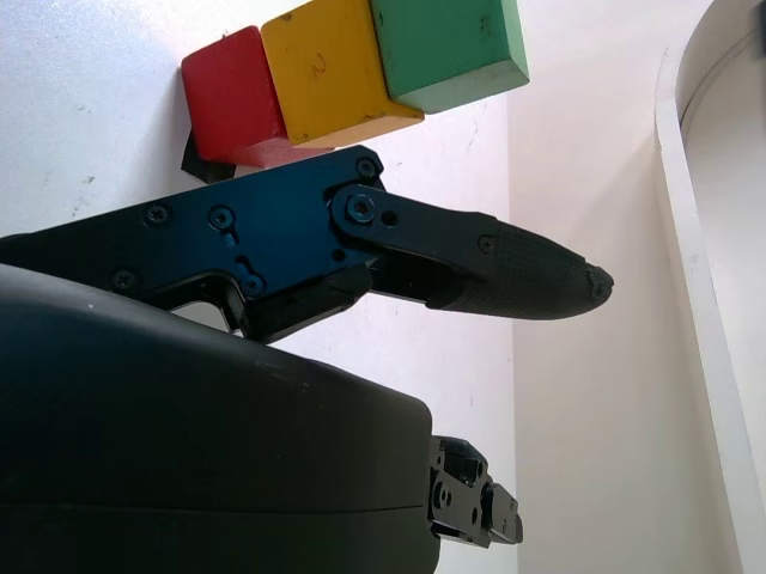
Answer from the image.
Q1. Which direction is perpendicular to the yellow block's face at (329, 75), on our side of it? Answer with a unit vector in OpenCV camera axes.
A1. [-0.45, 0.27, -0.85]

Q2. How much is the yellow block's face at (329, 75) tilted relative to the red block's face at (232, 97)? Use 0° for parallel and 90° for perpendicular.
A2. 6 degrees

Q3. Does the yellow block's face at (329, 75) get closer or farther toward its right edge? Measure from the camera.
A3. closer

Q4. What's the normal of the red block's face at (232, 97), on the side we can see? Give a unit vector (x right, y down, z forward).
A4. [-0.42, 0.17, -0.89]

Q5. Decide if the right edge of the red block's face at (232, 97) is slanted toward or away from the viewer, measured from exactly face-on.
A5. toward the viewer

